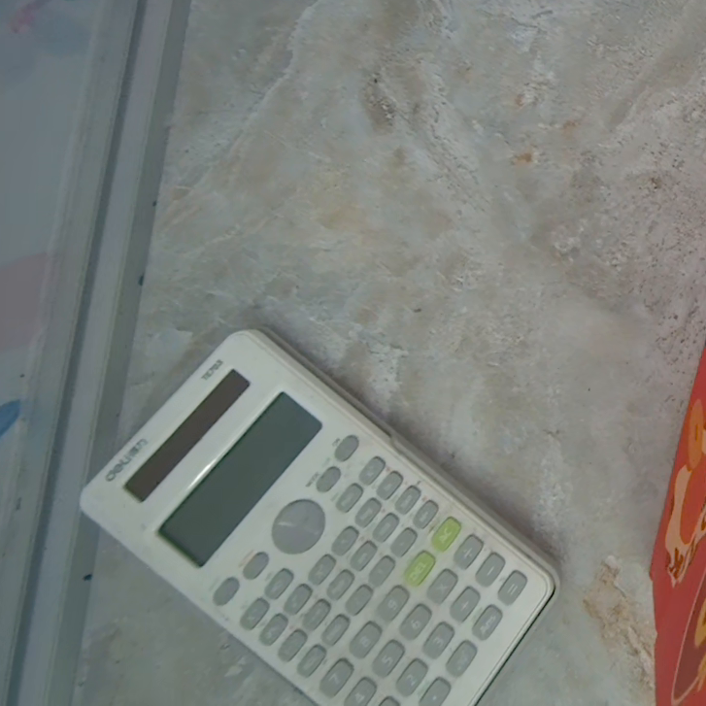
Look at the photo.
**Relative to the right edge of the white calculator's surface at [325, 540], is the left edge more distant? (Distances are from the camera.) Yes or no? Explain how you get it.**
Normal (right, down, forward): [-0.45, 0.00, -0.89]
Result: yes

